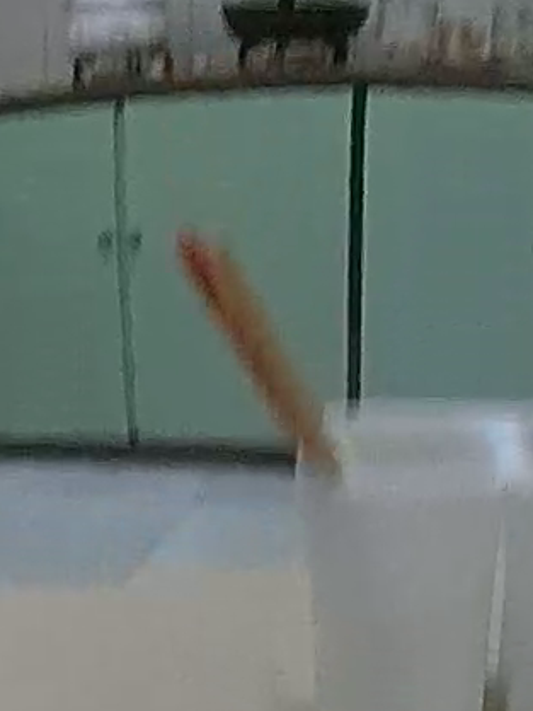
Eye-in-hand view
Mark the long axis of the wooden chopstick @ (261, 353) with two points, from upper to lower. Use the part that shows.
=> (188, 227) and (334, 478)
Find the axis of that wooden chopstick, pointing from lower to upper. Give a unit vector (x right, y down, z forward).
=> x=-0.44, y=-0.75, z=-0.50
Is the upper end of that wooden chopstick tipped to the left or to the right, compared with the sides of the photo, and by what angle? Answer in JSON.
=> {"direction": "left", "degrees": 30}
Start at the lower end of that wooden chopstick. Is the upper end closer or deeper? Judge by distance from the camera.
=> Closer.
